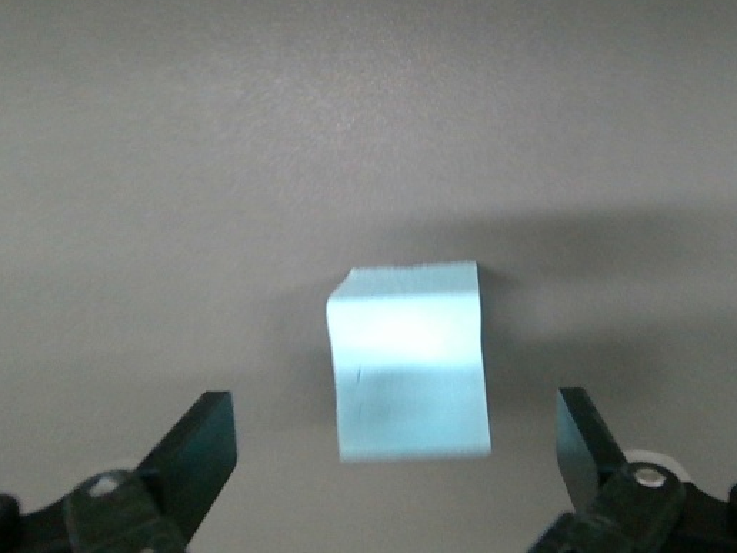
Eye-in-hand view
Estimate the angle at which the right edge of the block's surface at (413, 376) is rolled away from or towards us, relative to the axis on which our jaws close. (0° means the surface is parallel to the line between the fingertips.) towards by 2°
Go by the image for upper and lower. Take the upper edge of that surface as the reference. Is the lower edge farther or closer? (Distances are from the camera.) farther
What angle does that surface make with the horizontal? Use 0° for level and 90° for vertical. 1°
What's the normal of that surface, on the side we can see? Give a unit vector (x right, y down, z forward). x=-0.15, y=0.18, z=-0.97
